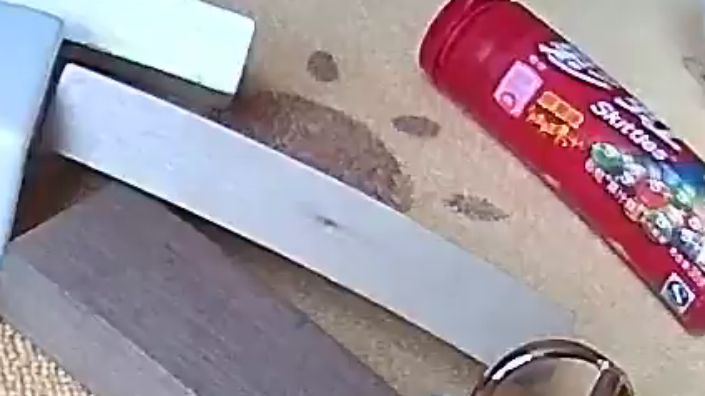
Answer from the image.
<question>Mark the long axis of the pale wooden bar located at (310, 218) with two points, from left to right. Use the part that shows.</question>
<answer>(50, 98) and (558, 359)</answer>
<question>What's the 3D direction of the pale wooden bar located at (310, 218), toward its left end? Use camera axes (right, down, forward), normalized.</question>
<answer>[-0.90, -0.43, -0.09]</answer>
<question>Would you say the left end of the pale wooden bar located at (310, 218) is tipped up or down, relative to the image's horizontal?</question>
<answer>Up.</answer>
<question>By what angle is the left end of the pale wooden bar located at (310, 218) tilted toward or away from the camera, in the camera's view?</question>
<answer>Toward by 4°.</answer>
